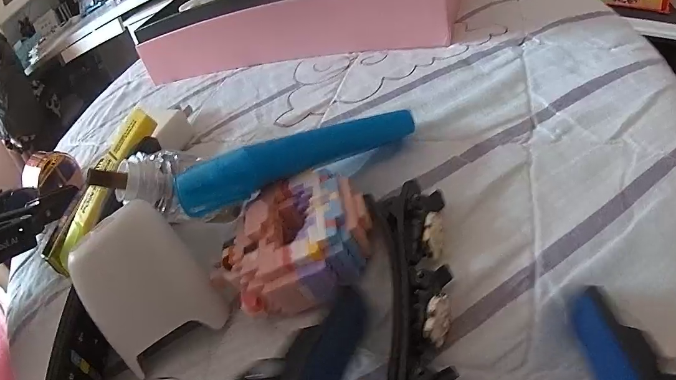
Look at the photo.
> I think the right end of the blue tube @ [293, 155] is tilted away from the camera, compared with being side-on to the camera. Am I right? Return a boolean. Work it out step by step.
Ends: right [413, 118]; left [177, 198]
Axis, left to right (right, down, forward): x=0.87, y=-0.33, z=0.37
Result: True
